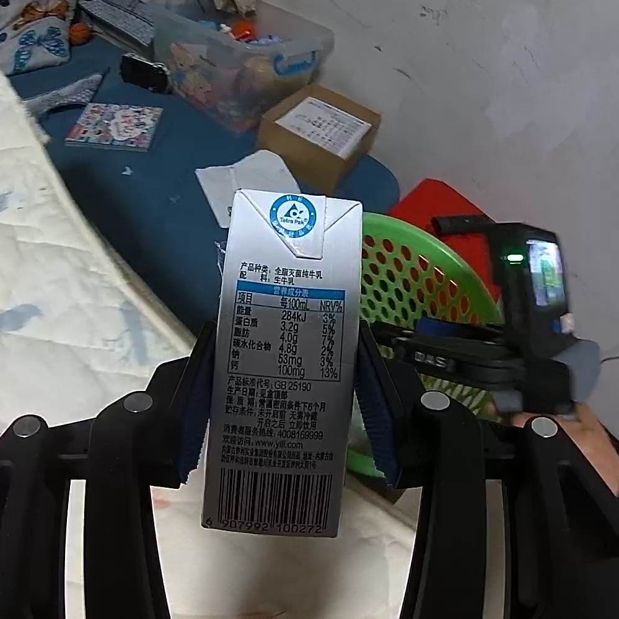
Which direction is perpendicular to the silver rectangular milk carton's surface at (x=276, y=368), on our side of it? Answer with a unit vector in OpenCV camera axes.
(0.11, -0.13, -0.99)

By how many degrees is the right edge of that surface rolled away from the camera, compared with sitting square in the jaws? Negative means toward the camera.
1

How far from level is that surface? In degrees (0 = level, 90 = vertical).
25 degrees

